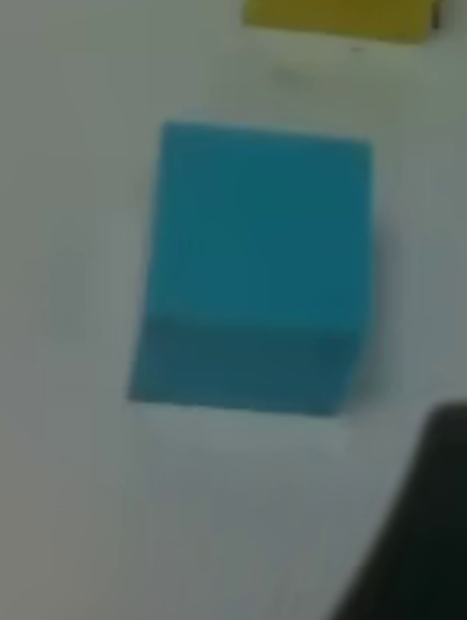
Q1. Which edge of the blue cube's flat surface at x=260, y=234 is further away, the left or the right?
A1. Right

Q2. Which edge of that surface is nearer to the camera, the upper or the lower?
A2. Lower

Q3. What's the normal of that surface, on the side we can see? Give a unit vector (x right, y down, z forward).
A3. x=0.13, y=-0.40, z=-0.91

